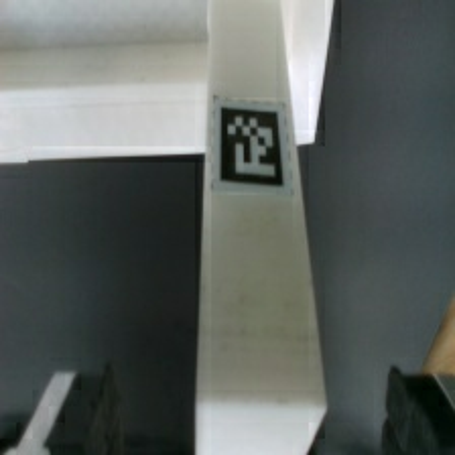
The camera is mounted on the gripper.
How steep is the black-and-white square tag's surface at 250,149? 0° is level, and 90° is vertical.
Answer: 85 deg
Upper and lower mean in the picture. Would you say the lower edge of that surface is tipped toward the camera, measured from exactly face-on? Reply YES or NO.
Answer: YES
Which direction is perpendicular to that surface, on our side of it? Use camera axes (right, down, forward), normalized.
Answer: (0.06, -0.64, -0.77)
